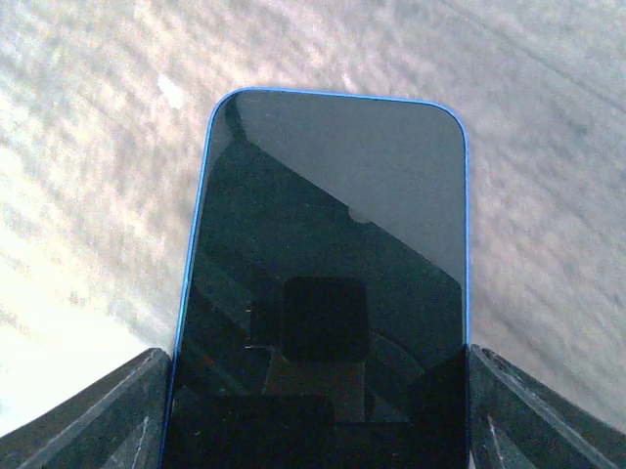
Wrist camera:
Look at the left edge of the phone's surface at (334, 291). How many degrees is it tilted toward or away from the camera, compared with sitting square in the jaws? 2° toward the camera
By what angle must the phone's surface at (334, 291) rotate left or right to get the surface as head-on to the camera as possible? turn it 5° left
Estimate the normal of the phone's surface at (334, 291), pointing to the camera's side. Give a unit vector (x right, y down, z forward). (0.03, -0.24, -0.97)
